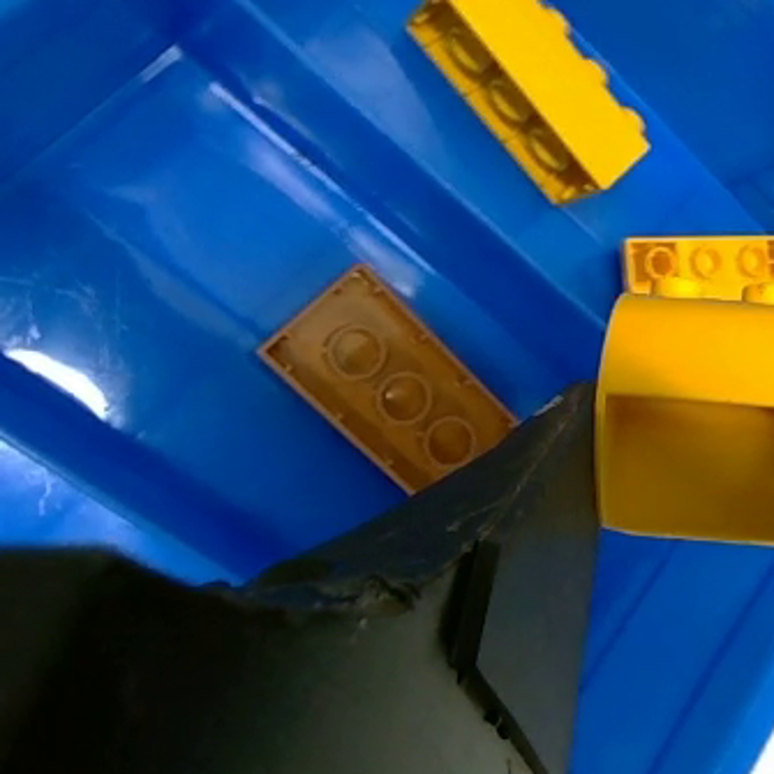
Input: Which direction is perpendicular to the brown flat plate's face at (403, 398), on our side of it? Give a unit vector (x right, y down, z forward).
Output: [0.13, 0.01, -0.99]
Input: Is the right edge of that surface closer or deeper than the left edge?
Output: deeper
